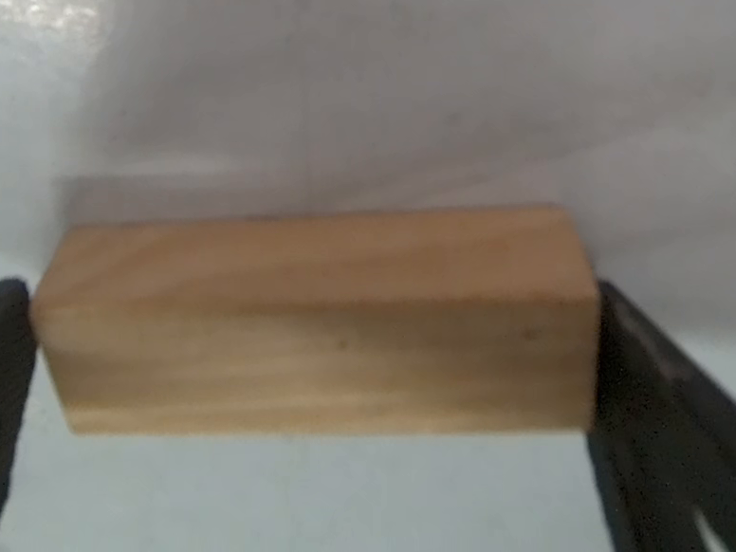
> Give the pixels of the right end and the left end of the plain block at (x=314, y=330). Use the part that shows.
(x=603, y=324) and (x=28, y=336)
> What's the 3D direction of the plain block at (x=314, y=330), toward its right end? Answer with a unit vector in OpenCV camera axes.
(1.00, -0.05, -0.04)
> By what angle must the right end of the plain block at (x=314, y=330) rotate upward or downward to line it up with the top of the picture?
Turn it 1° down.
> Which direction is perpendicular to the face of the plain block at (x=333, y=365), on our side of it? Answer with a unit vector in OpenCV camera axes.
(0.01, 0.68, -0.73)
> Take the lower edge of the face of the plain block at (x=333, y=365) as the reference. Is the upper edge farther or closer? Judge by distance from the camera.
Closer.
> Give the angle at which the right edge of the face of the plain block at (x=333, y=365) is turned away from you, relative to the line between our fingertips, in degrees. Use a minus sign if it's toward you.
-5
